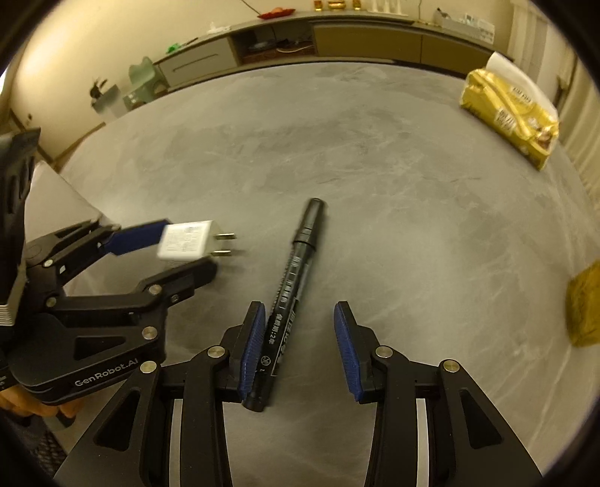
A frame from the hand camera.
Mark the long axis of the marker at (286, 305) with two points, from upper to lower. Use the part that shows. (317, 198) and (254, 411)
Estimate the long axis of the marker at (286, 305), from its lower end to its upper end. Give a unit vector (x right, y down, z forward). x=0.27, y=-0.90, z=0.35
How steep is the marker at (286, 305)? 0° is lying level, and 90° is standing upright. 3°
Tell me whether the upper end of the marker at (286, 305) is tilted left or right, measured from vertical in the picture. Right
